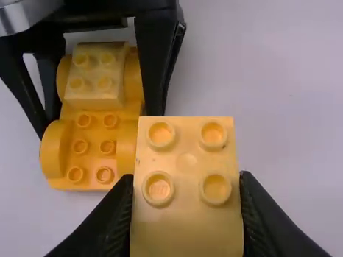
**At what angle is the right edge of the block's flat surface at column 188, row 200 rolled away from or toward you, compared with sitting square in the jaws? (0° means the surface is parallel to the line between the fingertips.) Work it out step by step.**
Normal (right, down, forward): x=-0.03, y=-0.25, z=-0.97
Line between the fingertips: x=1.00, y=-0.01, z=-0.06
Result: 2 degrees away

